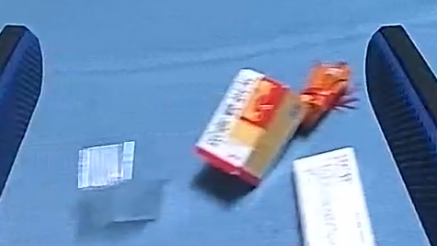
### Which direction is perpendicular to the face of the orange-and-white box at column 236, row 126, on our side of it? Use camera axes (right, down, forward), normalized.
(-0.49, -0.33, -0.80)

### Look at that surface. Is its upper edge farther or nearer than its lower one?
Farther

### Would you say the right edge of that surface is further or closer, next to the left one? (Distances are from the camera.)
Closer

